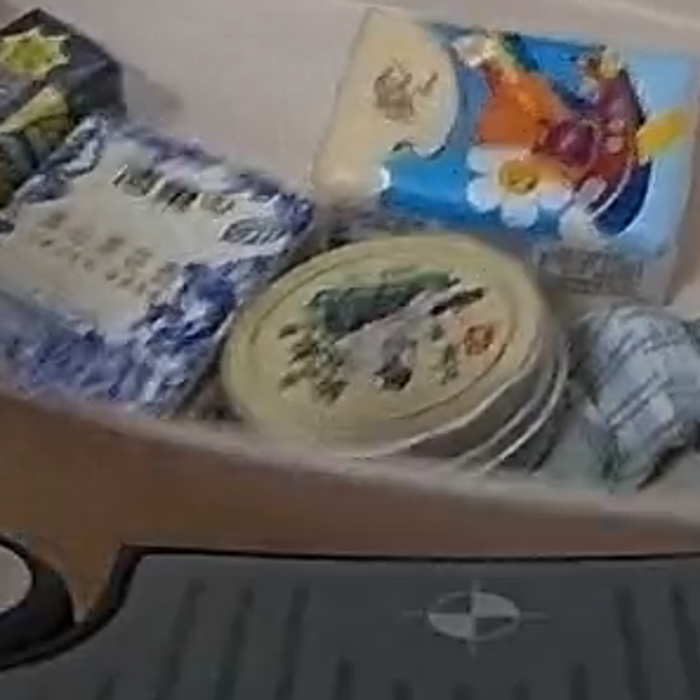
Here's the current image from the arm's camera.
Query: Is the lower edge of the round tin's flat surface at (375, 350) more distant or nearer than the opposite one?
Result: Nearer
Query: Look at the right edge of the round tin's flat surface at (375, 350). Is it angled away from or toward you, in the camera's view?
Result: Toward
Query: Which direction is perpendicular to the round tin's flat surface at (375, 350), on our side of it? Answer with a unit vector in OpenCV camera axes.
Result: [-0.21, -0.72, -0.66]
